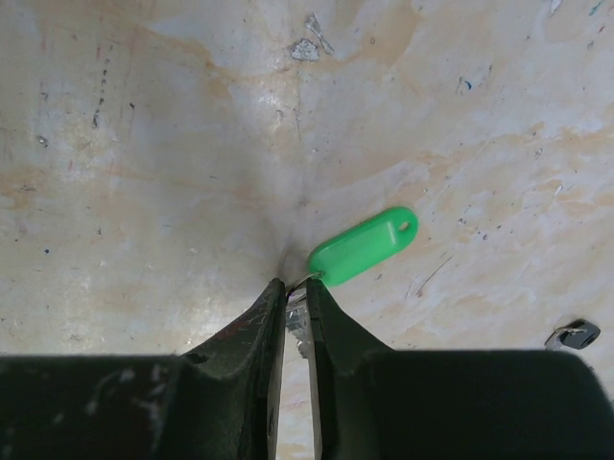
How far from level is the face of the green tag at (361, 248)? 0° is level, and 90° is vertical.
3 degrees
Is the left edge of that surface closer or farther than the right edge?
closer
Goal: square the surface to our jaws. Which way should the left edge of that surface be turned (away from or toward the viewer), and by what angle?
turn it 17 degrees away from the viewer
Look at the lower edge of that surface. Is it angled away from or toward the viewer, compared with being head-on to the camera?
away
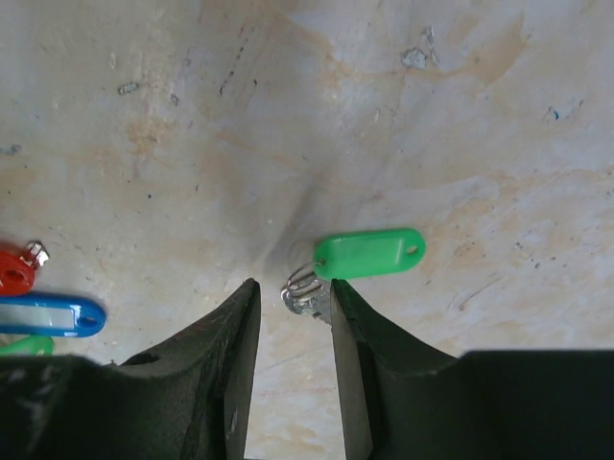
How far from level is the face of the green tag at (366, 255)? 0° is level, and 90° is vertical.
6 degrees
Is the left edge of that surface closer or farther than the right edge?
closer
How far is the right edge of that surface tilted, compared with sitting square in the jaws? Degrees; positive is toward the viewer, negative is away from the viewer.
-7
